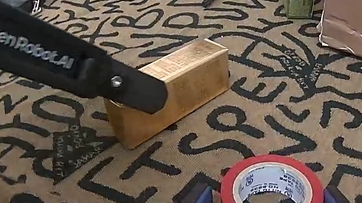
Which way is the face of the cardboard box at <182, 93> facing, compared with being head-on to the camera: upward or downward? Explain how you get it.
Normal (right, down, forward): (0.63, 0.40, -0.66)
Result: Downward.

